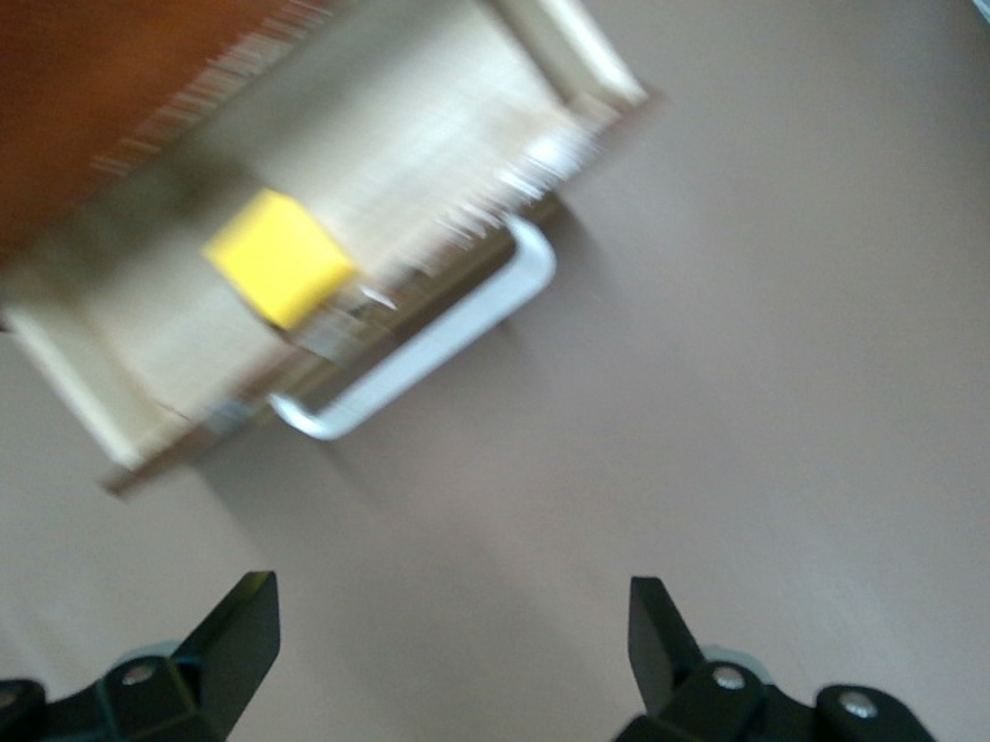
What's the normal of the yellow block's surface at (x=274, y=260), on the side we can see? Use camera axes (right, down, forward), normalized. (-0.01, 0.01, -1.00)
